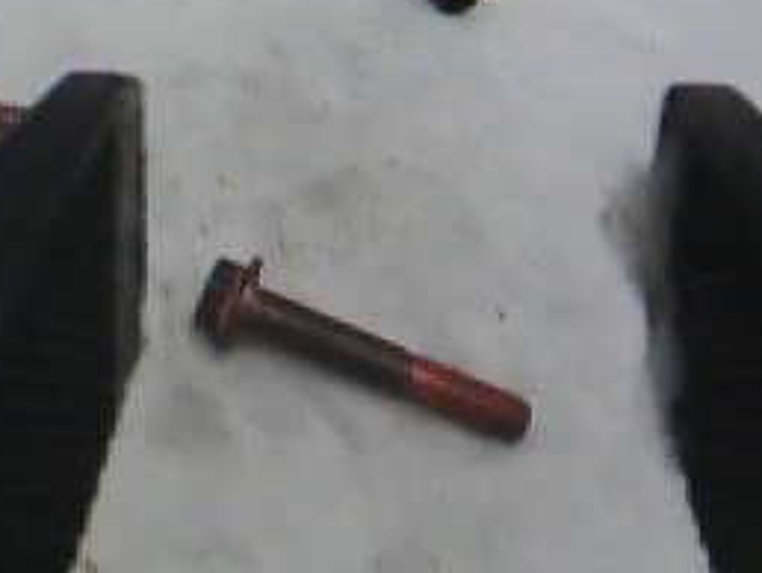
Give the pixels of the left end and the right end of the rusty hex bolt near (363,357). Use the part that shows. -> (203,291) and (529,427)
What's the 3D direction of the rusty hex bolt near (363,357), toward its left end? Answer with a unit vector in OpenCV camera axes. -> (-0.92, -0.36, -0.13)
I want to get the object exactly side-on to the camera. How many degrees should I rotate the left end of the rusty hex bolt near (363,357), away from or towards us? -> Turn it away from us by 8°.
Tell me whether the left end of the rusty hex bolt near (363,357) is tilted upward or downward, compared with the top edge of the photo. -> Upward.
